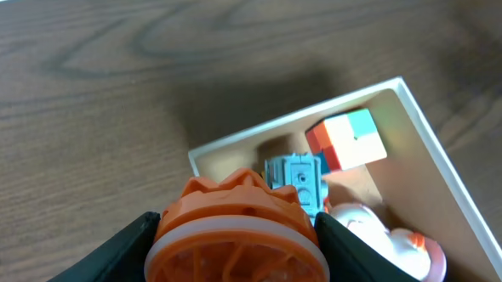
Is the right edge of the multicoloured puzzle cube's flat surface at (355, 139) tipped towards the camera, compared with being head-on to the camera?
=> No
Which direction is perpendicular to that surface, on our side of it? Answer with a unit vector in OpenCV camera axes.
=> (0.14, -0.16, -0.98)
